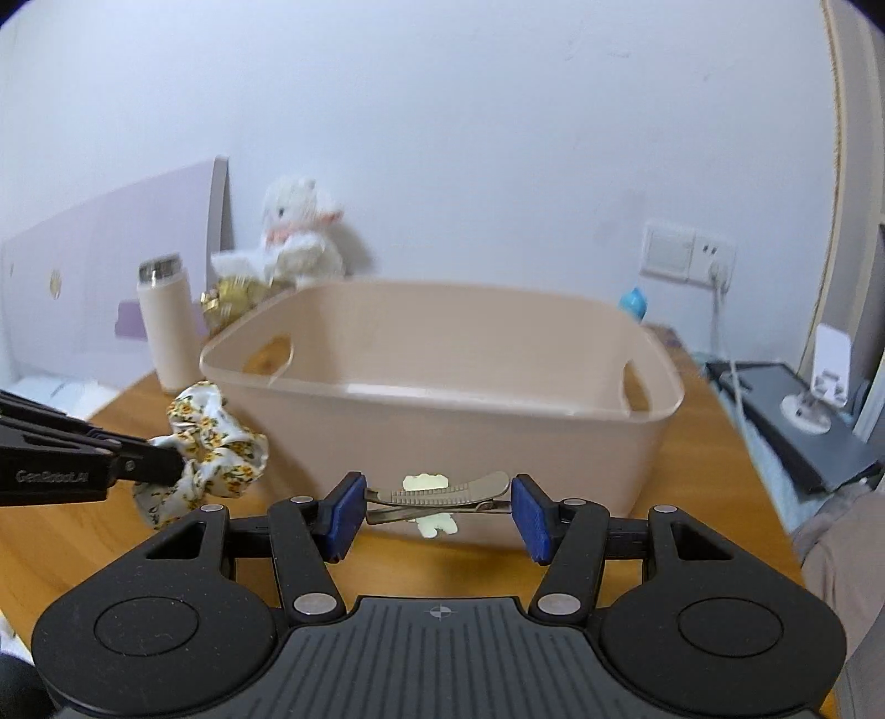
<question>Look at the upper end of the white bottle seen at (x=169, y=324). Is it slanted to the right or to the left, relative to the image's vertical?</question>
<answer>to the left</answer>
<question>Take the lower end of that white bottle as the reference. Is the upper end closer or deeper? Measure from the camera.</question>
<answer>closer</answer>
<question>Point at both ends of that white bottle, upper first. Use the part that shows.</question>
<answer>(x=158, y=257) and (x=184, y=391)</answer>
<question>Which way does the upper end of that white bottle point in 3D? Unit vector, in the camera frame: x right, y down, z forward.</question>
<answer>(0.04, -0.91, -0.41)</answer>
